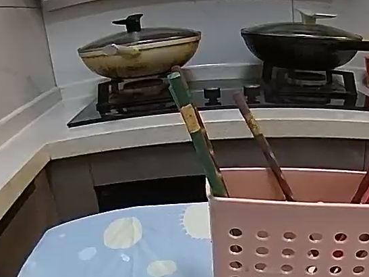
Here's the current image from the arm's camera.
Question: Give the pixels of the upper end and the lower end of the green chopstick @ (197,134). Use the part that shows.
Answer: (171,72) and (222,197)

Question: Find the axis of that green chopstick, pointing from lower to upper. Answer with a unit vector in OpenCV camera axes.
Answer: [-0.32, -0.77, -0.55]

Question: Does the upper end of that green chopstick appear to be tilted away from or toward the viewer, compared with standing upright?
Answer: Toward the viewer.

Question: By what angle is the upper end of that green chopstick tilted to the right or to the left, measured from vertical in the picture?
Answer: To the left by 22 degrees.

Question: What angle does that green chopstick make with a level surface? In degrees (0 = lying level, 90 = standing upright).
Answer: 66 degrees.

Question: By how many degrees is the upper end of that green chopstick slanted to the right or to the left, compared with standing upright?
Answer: To the left by 15 degrees.

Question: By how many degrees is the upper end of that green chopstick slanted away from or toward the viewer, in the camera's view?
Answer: Toward the viewer by 35 degrees.

